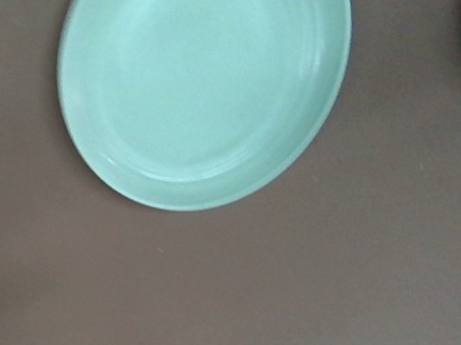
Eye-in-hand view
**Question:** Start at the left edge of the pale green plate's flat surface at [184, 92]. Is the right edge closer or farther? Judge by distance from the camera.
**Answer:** Farther

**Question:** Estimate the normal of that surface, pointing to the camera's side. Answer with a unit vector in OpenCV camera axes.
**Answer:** [0.33, 0.25, -0.91]

